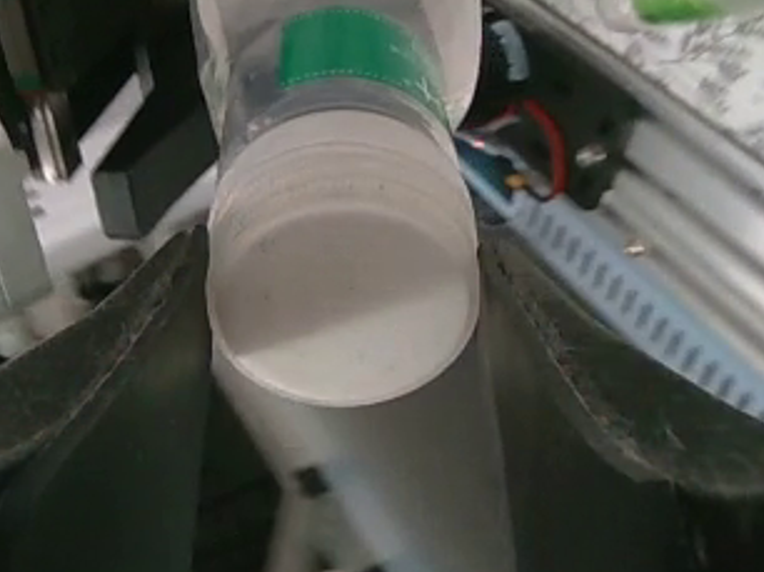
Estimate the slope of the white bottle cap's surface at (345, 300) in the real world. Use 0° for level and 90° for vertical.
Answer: 59°.
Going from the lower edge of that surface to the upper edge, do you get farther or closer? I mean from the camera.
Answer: Closer.
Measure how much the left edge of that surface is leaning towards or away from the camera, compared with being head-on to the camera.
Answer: Towards by 1°.
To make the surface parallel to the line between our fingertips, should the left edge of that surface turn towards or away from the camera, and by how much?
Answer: Turn it away from the camera by 2°.
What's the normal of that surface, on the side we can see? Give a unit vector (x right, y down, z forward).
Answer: (0.04, 0.61, -0.79)
